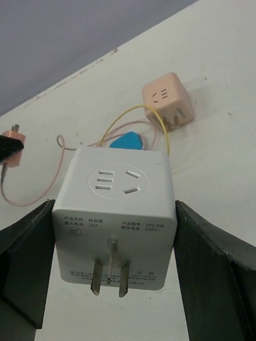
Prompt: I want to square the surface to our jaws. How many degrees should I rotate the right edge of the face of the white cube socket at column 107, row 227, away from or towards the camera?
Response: Turn it away from the camera by 4°

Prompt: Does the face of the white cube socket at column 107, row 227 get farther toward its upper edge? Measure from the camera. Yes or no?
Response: No

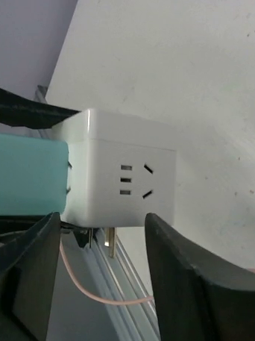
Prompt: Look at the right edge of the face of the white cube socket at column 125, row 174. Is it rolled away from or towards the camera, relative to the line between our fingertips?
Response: Away

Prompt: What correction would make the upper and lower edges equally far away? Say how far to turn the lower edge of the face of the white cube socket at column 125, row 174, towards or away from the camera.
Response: Turn it away from the camera by 1°

